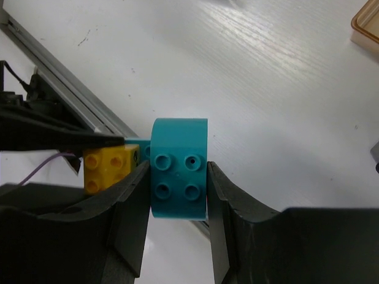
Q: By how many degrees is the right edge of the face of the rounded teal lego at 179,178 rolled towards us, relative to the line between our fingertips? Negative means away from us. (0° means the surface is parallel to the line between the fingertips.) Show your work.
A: Normal (right, down, forward): (-0.07, 0.14, -0.99)
Line between the fingertips: (1.00, 0.00, 0.00)
Result: 4
